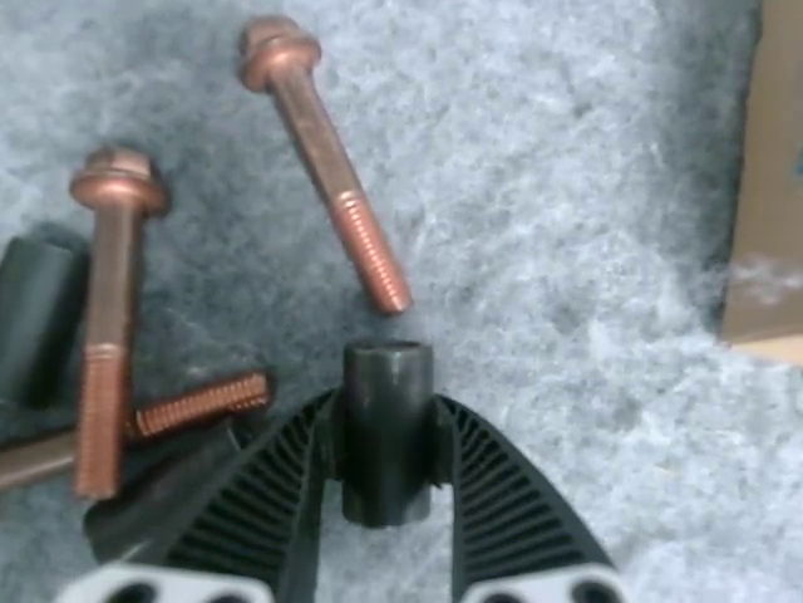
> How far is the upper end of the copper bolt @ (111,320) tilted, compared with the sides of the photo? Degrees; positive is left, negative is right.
-4
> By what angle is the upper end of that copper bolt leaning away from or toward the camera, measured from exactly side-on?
away by 18 degrees
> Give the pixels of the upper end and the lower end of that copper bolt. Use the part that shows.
(123,149) and (98,497)
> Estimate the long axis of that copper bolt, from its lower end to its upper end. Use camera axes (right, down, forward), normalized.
[-0.09, -0.95, 0.31]
